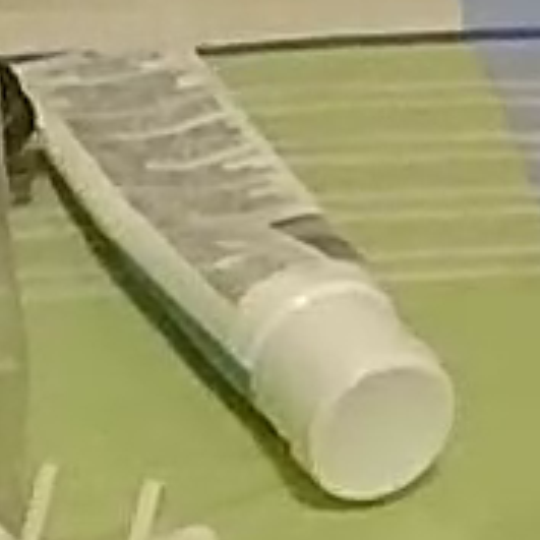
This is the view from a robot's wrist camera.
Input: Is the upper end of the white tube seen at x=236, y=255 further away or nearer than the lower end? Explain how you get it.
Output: Ends: upper x=42, y=41; lower x=422, y=475
Axis, lower to upper (right, down, forward): [-0.42, -0.47, 0.78]
Result: further away
